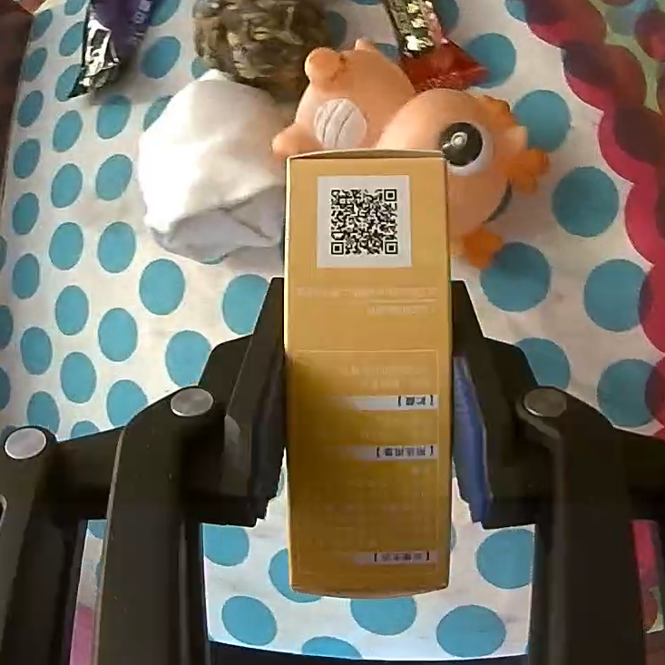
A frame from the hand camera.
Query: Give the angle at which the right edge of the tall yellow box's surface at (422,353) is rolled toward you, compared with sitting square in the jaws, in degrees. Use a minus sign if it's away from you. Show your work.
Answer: Normal (right, down, forward): x=-0.11, y=-0.02, z=-0.99
Line between the fingertips: x=1.00, y=0.01, z=-0.06
Result: 3
